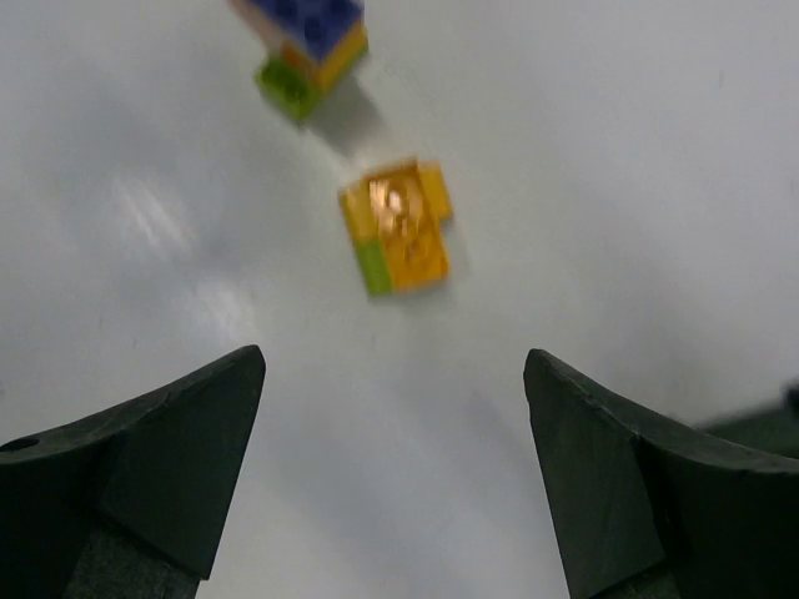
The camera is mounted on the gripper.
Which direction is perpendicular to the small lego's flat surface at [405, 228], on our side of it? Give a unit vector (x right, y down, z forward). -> x=0.01, y=0.01, z=-1.00
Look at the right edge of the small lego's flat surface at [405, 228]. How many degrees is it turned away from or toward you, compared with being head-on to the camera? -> Away by 1°.
